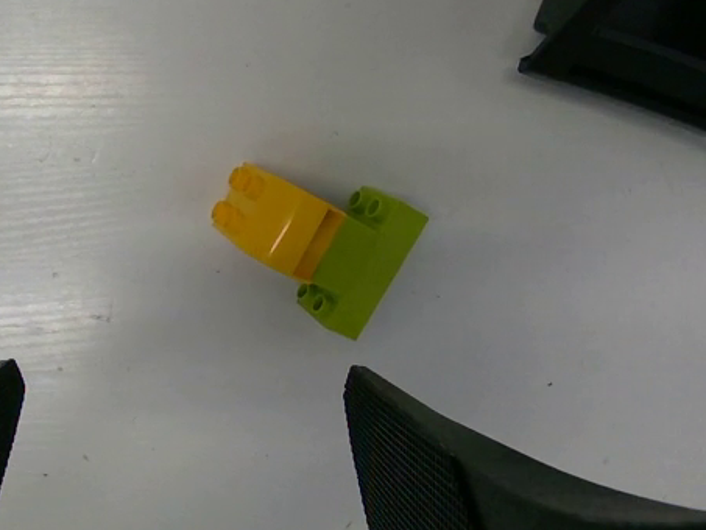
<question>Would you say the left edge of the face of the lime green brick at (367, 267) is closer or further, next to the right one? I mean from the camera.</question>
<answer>closer</answer>
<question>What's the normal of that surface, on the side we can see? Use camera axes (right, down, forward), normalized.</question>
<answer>(0.53, 0.34, -0.78)</answer>
